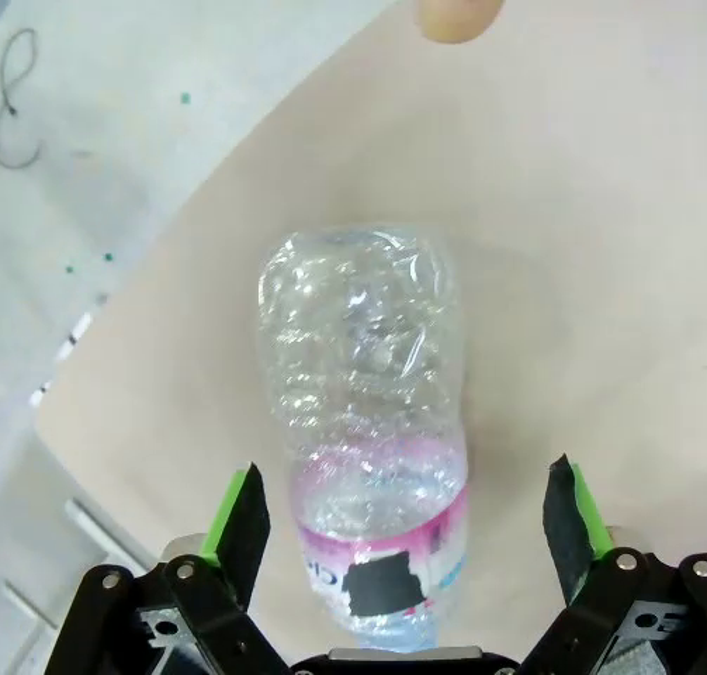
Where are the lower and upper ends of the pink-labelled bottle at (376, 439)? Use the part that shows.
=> (392, 652) and (361, 226)
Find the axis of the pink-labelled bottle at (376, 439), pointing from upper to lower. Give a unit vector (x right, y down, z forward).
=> (0.07, 0.98, 0.19)
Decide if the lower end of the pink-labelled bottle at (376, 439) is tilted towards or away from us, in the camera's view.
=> Away from us
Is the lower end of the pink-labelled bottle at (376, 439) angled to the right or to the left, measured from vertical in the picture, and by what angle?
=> To the right by 4 degrees
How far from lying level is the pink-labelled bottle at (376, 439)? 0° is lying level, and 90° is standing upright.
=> 8 degrees
